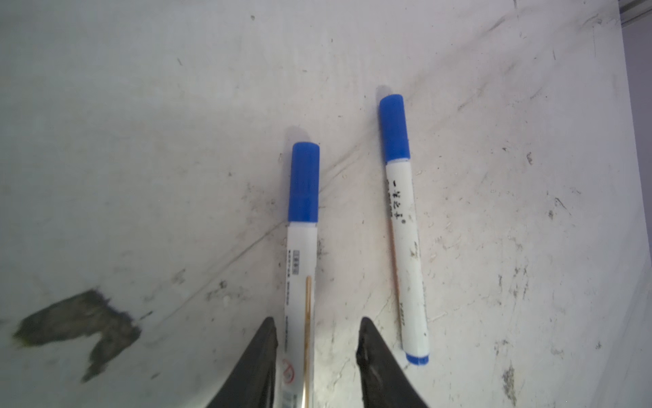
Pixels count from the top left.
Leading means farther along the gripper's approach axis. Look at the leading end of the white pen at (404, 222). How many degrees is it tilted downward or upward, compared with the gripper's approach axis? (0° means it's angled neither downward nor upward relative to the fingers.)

61 deg upward

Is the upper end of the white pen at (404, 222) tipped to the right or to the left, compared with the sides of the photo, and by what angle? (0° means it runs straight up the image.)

6 deg to the left

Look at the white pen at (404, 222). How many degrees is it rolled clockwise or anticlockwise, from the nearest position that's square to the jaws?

6 deg anticlockwise

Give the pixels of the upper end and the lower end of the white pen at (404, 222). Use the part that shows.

(391, 95) and (418, 365)

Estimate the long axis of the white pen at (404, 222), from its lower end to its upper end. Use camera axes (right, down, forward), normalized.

x=-0.09, y=-1.00, z=0.03

